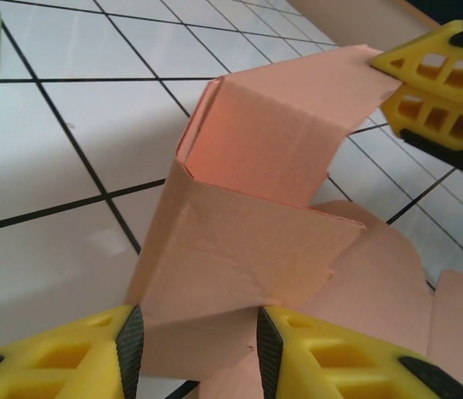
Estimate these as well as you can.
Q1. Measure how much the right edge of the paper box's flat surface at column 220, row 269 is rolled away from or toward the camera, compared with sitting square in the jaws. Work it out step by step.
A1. Normal (right, down, forward): [0.10, 0.64, -0.76]
Line between the fingertips: [0.99, 0.00, 0.10]
Result: away by 1 degree

